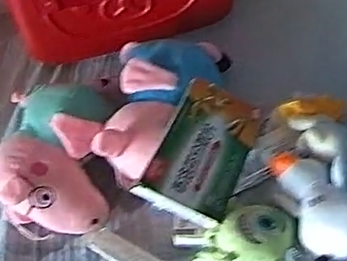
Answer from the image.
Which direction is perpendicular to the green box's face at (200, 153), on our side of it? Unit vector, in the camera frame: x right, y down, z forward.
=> (0.34, -0.37, -0.86)
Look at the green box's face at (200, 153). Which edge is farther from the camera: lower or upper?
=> the upper edge
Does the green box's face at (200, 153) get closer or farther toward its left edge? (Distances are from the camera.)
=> closer
